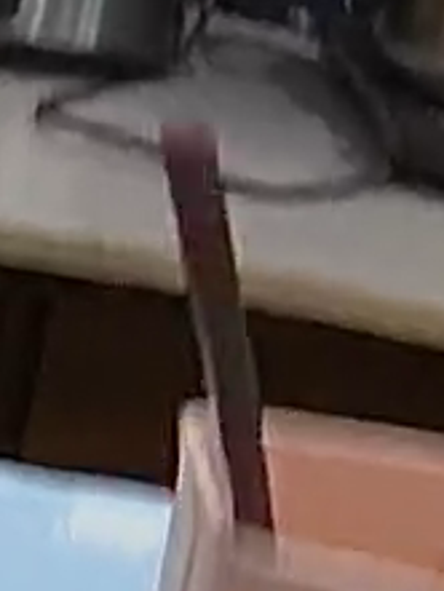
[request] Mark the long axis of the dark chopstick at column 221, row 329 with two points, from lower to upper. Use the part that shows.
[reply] column 257, row 535 and column 182, row 125
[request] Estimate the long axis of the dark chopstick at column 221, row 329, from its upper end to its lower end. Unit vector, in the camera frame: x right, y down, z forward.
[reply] [0.13, 0.81, 0.56]
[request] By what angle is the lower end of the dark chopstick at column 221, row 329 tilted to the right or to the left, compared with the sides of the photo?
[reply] Right by 10 deg
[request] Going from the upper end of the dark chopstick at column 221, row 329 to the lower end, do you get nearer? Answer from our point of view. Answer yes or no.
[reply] No
